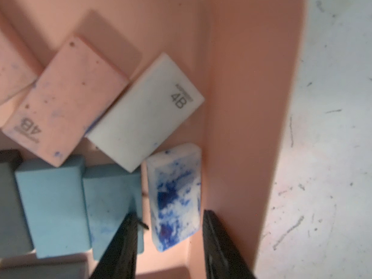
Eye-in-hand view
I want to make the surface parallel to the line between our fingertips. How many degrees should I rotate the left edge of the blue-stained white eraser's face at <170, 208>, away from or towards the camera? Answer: Turn it 19 degrees away from the camera
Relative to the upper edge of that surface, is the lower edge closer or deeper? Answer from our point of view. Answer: Deeper
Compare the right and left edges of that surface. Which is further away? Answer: Right
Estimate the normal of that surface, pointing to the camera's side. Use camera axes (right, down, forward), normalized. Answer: [0.42, 0.33, -0.85]
